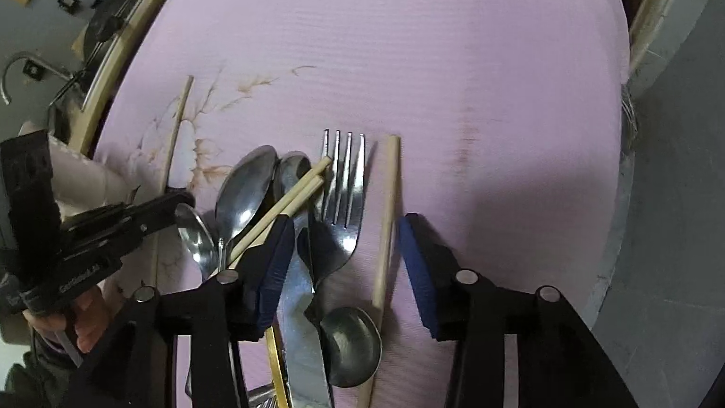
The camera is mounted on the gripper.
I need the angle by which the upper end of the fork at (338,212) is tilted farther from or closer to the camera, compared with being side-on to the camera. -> 0°
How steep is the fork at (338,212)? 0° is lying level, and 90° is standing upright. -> 1°
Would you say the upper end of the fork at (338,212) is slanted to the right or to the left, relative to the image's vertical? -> right
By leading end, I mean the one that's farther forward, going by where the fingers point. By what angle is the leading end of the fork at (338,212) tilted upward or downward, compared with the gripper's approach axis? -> up by 62°
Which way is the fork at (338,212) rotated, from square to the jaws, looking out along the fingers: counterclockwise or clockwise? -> CW
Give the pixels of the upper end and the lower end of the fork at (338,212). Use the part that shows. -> (353,132) and (322,291)
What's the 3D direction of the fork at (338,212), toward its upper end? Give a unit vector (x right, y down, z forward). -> (0.18, -0.98, 0.05)
